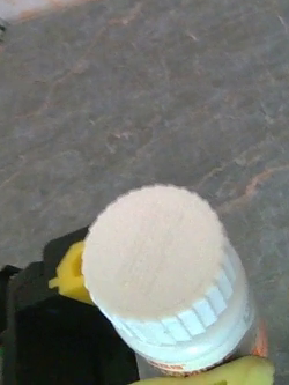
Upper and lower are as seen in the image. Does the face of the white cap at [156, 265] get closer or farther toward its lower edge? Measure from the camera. closer
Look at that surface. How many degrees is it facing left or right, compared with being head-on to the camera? 17° left
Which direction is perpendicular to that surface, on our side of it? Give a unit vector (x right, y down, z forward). x=-0.28, y=-0.52, z=-0.80
